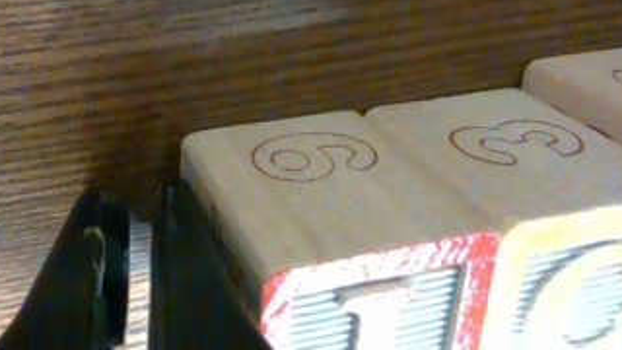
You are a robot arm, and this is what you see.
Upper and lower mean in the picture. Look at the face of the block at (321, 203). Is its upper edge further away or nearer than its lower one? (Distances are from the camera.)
further away
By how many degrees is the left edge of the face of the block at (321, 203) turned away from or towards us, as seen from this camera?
towards by 9°
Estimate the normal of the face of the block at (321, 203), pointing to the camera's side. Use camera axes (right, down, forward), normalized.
x=0.08, y=-0.80, z=-0.59
